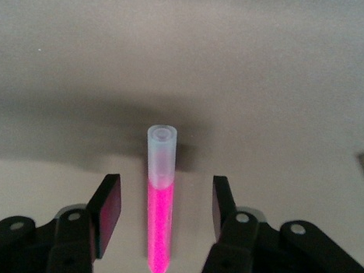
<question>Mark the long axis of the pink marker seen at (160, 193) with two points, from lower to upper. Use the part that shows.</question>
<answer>(159, 272) and (161, 125)</answer>
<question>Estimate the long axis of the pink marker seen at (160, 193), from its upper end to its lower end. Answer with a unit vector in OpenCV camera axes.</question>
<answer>[-0.05, 0.75, 0.66]</answer>
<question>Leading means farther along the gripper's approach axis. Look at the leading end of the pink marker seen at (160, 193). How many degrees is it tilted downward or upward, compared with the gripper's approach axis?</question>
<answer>63° downward</answer>
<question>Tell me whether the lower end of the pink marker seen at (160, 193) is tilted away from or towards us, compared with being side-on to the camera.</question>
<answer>away from us</answer>
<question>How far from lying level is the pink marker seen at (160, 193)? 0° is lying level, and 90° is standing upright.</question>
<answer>1°</answer>
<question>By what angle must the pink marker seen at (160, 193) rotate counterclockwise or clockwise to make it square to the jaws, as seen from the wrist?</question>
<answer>turn it 5° counterclockwise</answer>
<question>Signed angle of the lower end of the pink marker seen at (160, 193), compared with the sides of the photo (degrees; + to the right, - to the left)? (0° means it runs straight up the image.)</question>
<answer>-1</answer>
